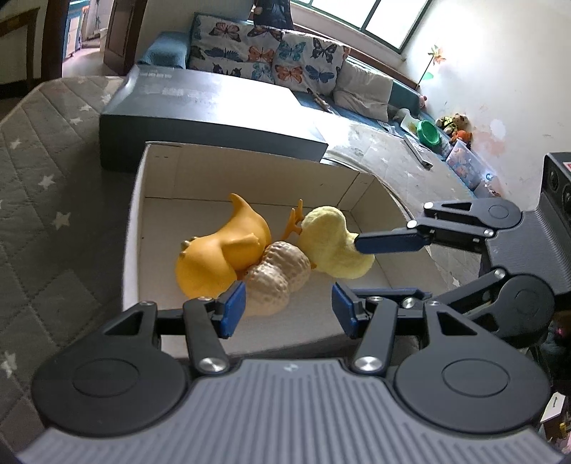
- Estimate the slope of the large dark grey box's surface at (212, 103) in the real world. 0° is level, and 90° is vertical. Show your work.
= Normal (right, down, forward): [0.35, -0.63, -0.69]
Up: [0.36, -0.64, -0.68]
Result: 0°.
